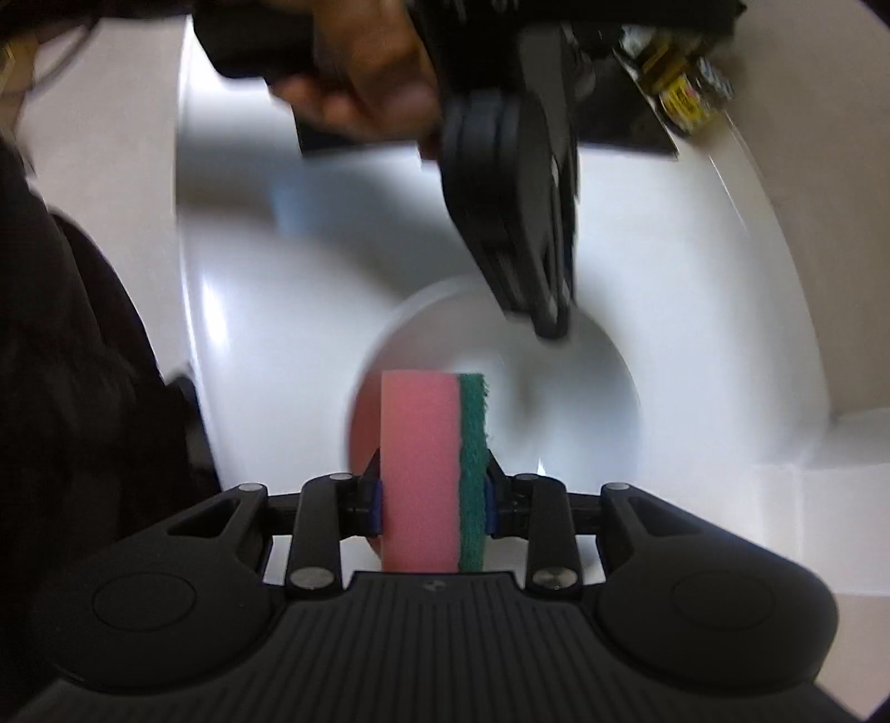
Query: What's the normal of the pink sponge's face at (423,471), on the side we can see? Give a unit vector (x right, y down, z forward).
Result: (0.05, -0.26, -0.97)
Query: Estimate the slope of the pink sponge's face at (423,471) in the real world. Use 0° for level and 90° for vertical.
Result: 13 degrees.
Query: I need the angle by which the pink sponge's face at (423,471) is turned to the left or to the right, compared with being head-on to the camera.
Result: 0 degrees.
